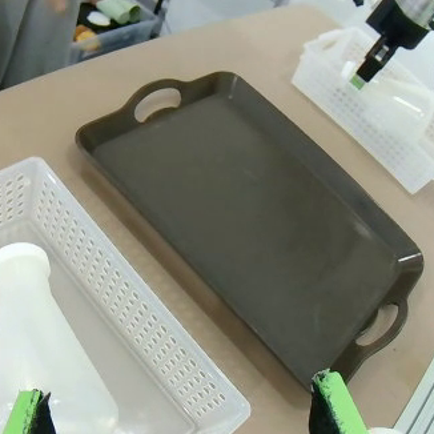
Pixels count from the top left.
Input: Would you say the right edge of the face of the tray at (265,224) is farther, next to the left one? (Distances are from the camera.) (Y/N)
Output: Y
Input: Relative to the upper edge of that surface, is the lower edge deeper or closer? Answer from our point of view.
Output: Closer.
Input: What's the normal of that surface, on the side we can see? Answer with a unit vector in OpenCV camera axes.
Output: [0.36, -0.56, -0.75]
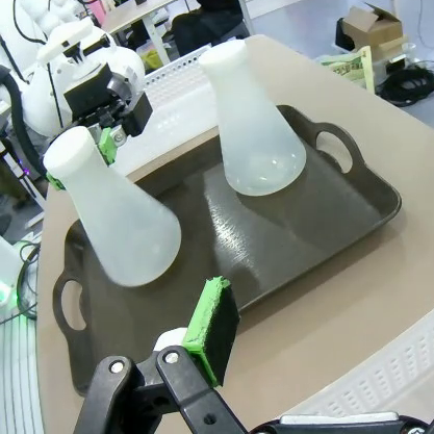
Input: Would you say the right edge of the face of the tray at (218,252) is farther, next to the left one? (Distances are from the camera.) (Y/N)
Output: N
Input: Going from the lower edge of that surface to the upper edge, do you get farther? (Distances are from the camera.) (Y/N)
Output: Y
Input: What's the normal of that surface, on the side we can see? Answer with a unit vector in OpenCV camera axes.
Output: [-0.41, -0.65, -0.64]
